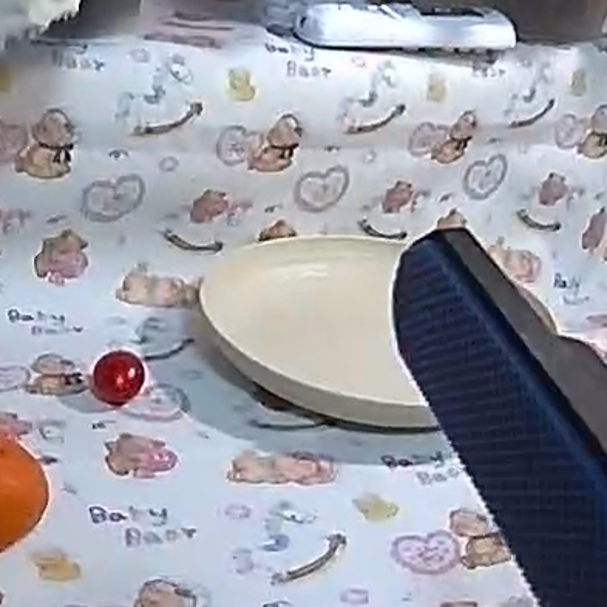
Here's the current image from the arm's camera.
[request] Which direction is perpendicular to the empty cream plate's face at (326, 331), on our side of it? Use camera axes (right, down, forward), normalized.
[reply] (0.20, -0.85, -0.49)
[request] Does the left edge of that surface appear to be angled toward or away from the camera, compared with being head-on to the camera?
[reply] toward
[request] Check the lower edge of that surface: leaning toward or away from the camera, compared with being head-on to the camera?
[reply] toward
